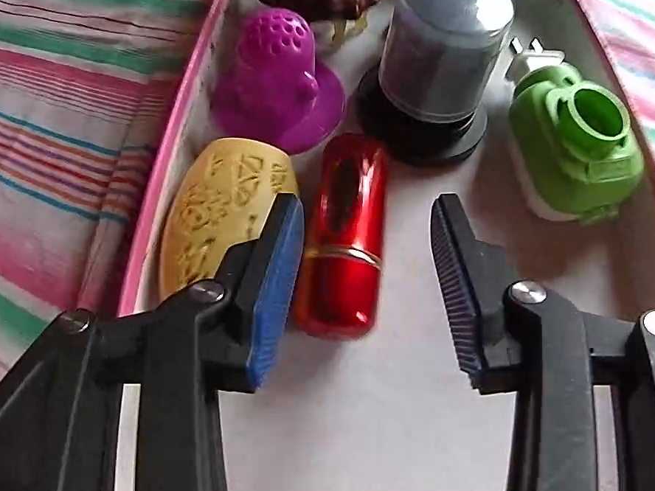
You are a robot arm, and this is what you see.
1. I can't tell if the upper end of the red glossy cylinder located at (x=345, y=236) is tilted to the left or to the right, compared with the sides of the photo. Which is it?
right
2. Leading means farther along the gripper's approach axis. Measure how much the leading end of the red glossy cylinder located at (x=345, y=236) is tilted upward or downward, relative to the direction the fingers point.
31° up
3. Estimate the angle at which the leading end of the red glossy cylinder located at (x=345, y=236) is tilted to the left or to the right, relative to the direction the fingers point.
8° right
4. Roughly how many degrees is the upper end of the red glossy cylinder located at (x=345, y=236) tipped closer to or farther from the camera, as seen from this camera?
25° farther
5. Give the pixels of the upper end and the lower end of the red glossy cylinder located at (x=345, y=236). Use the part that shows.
(x=360, y=133) and (x=330, y=338)
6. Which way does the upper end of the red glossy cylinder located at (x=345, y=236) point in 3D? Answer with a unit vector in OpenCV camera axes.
(0.16, -0.91, 0.38)
